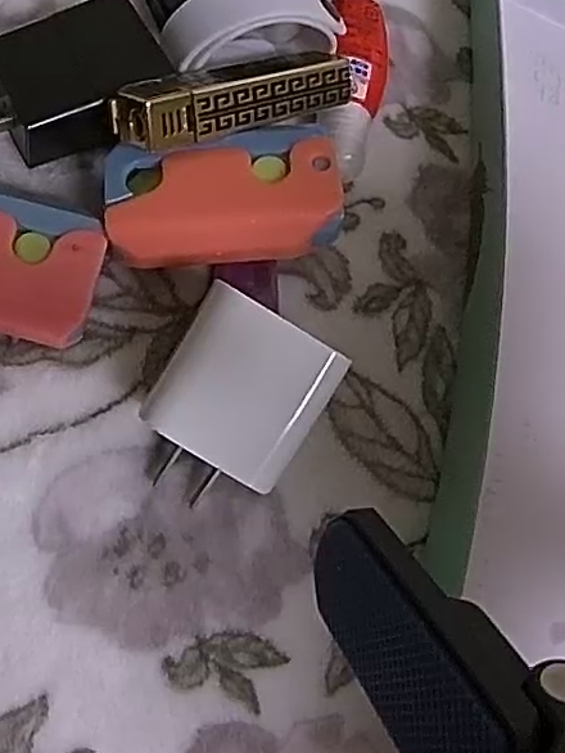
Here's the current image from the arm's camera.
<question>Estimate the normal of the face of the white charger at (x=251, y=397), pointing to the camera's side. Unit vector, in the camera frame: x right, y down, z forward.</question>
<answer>[0.16, 0.16, -0.97]</answer>
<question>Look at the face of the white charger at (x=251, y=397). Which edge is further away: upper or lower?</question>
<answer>the lower edge</answer>
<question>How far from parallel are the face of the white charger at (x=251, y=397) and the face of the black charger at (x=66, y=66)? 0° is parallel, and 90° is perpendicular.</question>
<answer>23°</answer>
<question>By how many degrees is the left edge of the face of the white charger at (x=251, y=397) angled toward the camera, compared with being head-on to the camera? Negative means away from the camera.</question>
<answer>7</answer>
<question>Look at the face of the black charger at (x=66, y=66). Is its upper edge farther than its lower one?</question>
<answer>yes</answer>
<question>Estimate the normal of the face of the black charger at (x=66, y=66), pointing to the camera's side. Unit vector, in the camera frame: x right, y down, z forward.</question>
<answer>[0.24, -0.22, -0.94]</answer>
